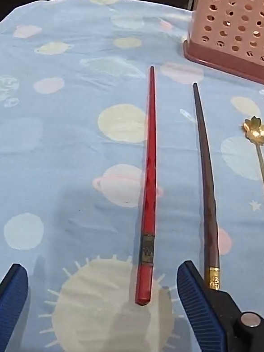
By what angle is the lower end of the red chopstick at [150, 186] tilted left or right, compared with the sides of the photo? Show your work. Ends: lower [142, 305]; upper [151, 66]
Result: 2° left
